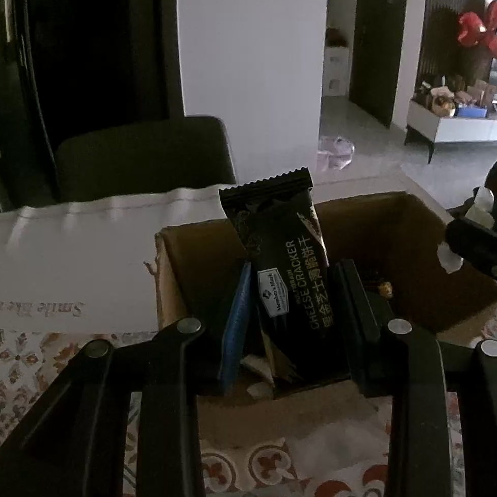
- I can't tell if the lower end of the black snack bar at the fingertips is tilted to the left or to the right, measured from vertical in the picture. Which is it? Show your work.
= Ends: lower [311, 385]; upper [271, 175]
Result: right
